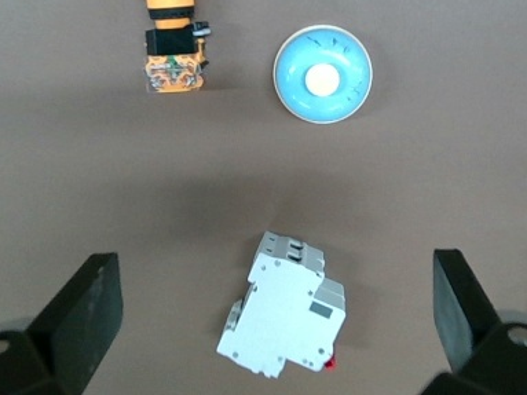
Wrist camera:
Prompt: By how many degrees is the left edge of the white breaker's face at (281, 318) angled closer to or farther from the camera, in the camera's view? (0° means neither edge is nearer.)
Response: 5 deg farther.

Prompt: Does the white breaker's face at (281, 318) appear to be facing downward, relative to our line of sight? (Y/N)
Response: Y

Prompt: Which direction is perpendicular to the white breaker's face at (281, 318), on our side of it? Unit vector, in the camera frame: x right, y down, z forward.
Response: (-0.10, 0.30, -0.95)

